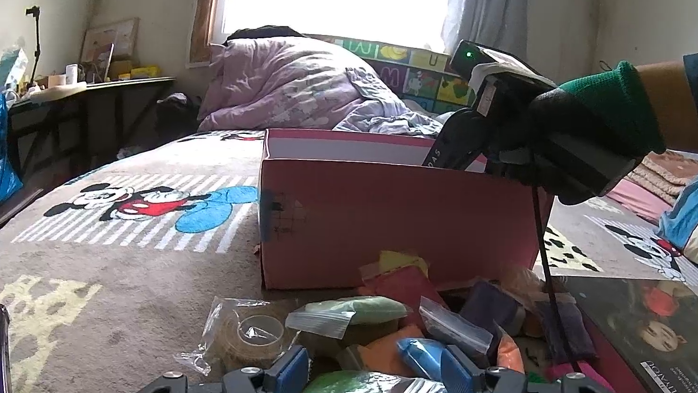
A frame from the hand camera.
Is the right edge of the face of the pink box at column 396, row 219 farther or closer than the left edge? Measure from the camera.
Farther.
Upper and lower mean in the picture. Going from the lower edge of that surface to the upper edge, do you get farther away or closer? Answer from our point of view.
Closer.
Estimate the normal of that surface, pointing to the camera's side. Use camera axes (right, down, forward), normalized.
(0.19, 0.28, -0.94)
